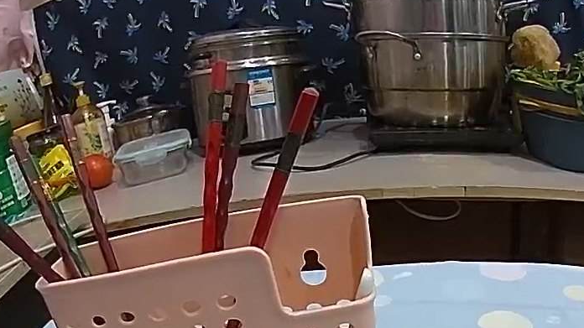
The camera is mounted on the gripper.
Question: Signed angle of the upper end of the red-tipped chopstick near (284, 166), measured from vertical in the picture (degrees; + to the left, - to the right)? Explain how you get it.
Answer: Ends: upper (313, 88); lower (256, 246)
Result: -20

